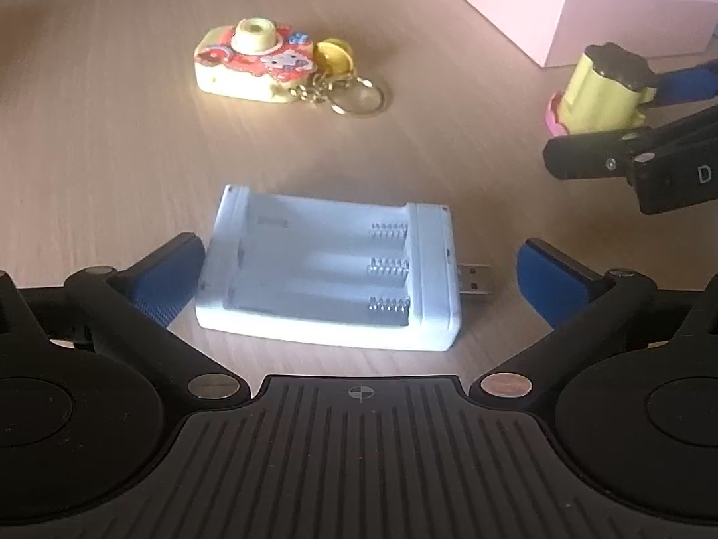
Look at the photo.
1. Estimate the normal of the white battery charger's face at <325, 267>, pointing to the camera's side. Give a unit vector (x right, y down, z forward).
[0.07, -0.47, -0.88]
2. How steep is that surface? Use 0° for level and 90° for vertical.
7 deg
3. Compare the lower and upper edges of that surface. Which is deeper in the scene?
the upper edge
